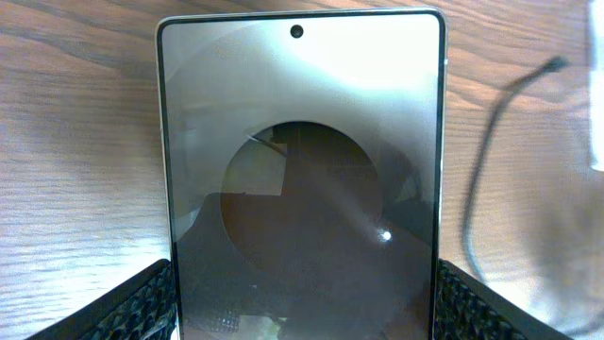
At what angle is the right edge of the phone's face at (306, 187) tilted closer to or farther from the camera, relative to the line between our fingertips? 1° closer to the camera
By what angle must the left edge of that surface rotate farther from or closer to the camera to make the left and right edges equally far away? Turn it 1° closer to the camera
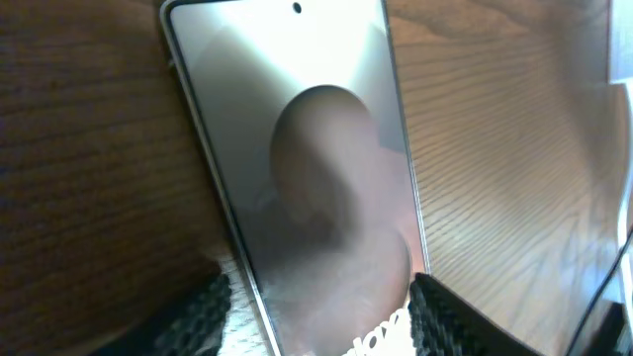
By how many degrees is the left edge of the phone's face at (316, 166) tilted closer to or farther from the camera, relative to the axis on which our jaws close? 35° closer to the camera
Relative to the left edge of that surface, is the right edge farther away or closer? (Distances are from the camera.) Farther away
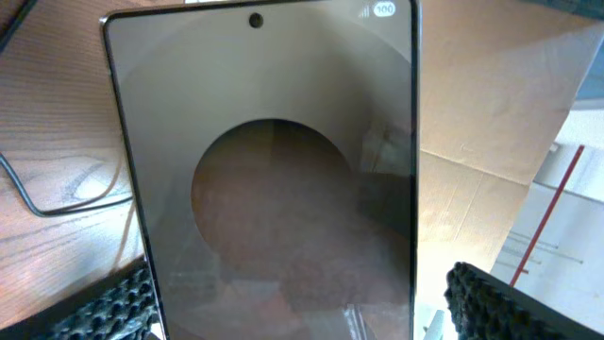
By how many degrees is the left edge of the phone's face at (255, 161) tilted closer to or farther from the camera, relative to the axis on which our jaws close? 1° farther from the camera
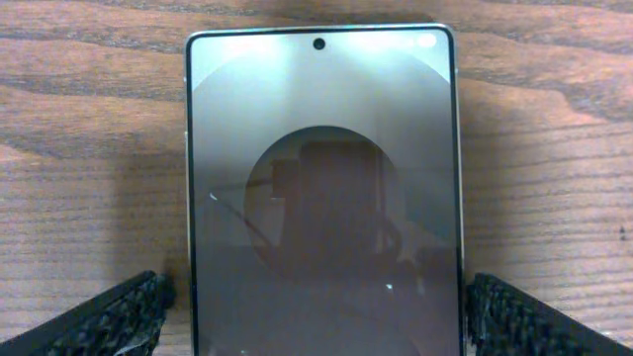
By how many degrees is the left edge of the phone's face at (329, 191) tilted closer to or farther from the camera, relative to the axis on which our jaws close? 1° closer to the camera
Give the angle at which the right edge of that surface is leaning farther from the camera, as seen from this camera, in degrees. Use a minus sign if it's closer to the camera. 3
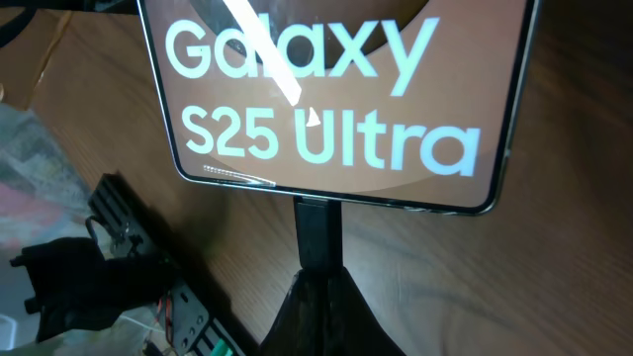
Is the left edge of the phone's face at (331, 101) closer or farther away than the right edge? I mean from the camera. Farther away
